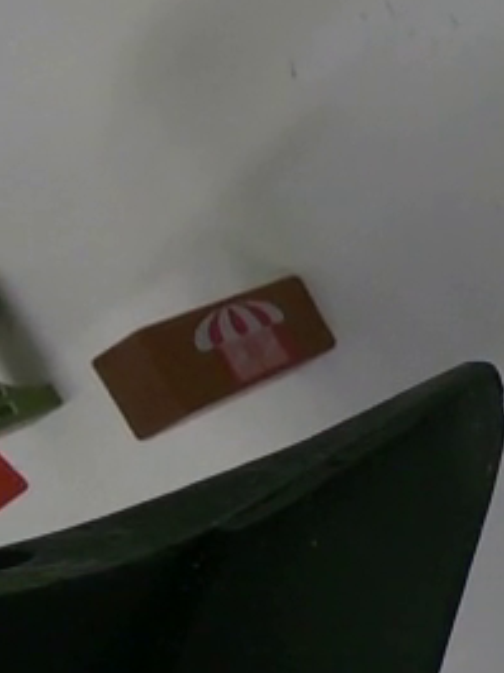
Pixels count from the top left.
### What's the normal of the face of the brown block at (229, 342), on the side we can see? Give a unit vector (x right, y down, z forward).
[0.50, -0.29, -0.82]

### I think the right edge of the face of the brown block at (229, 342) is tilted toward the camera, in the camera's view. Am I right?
Nope

